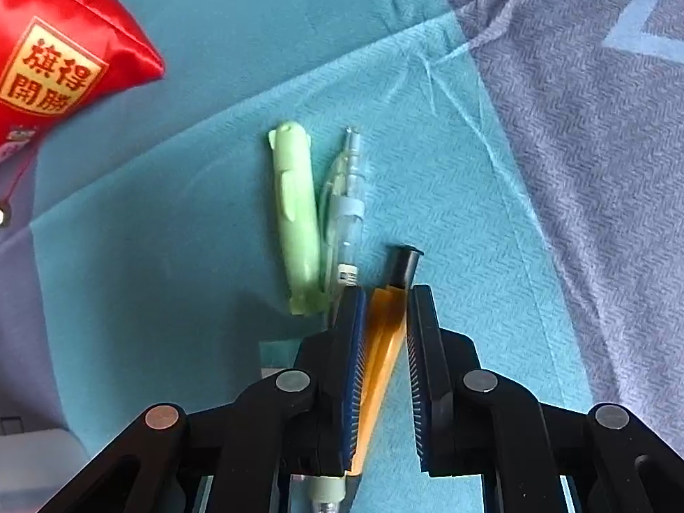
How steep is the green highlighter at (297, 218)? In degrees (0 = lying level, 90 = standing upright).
4°
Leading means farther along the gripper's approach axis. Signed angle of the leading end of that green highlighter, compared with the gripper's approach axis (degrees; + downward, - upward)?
-65
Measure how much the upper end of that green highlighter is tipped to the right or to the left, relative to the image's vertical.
7° left
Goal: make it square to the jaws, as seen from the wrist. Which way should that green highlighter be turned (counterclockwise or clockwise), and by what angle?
turn it 10° CW
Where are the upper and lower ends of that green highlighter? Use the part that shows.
(287, 121) and (311, 314)
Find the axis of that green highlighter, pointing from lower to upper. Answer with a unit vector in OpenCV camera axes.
(-0.14, -0.99, 0.04)
